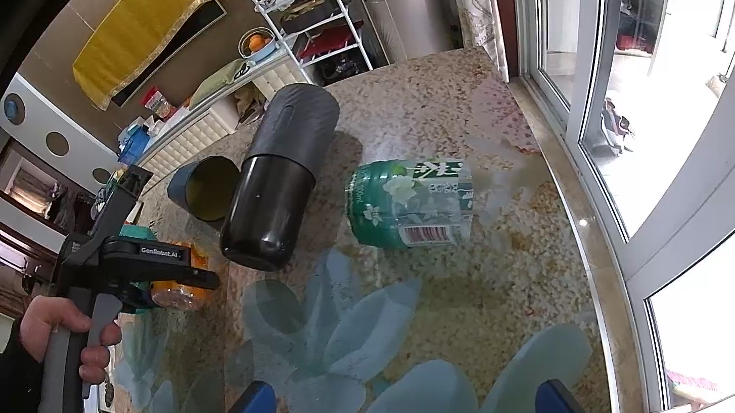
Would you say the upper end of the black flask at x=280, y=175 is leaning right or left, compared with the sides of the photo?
right

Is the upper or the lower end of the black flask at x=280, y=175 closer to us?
the lower end

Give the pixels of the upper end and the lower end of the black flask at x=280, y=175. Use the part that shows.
x=315, y=85 and x=254, y=268

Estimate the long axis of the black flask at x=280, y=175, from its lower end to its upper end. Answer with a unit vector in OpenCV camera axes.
[0.19, -0.91, 0.38]

